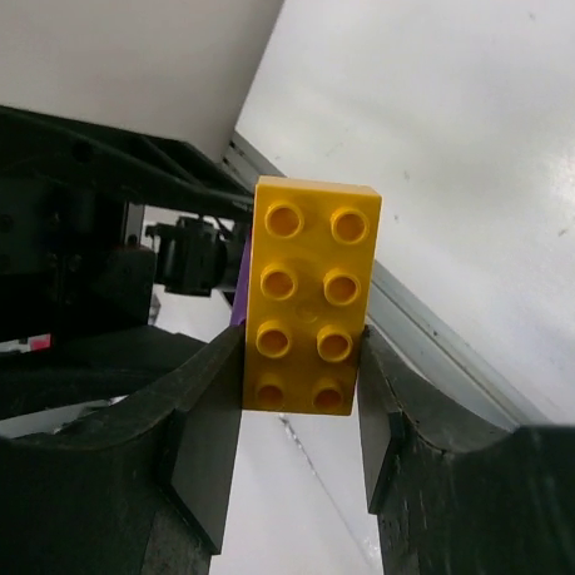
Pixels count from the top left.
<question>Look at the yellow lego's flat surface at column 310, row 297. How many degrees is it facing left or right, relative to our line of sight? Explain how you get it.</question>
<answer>Normal (right, down, forward): (-0.10, 0.28, -0.95)
Result: left by 3 degrees</answer>
